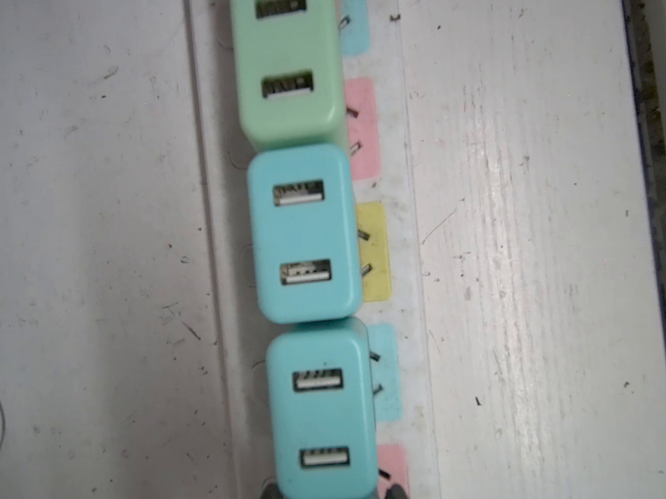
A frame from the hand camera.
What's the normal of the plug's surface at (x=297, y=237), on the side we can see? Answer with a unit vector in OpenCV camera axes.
[-0.07, -0.12, -0.99]
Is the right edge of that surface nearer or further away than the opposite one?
nearer
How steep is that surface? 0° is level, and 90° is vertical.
1°
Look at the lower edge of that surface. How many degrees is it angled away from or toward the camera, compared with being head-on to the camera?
9° toward
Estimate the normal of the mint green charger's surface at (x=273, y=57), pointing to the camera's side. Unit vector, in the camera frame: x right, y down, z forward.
[-0.08, -0.12, -0.99]
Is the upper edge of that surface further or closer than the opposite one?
further
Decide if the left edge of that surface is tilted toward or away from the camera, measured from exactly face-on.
away
